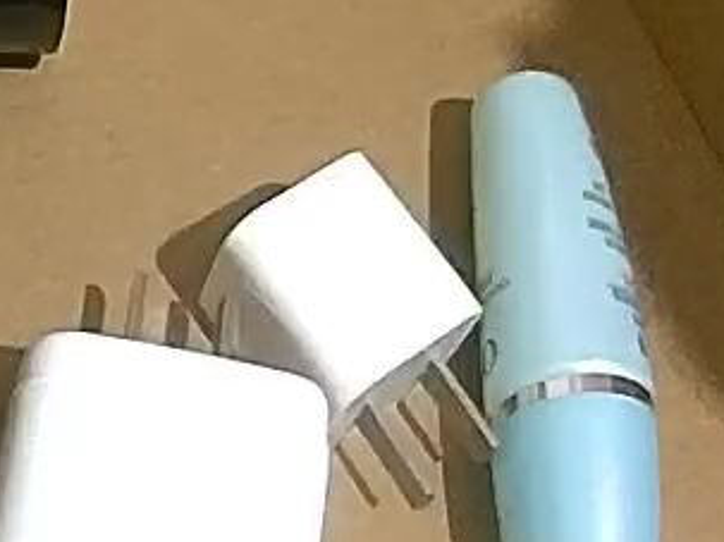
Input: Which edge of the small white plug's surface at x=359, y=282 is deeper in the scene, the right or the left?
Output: right
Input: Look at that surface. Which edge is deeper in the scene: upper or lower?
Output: upper
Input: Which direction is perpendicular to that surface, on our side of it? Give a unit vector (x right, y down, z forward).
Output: [0.30, -0.46, -0.84]
